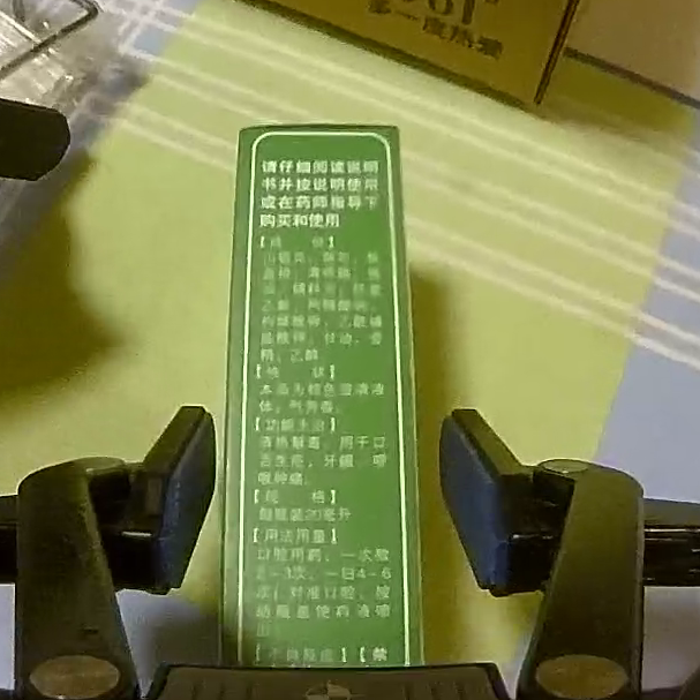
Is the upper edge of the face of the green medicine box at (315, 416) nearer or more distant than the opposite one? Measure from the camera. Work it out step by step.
Normal (right, down, forward): (0.02, -0.34, -0.94)
Result: more distant

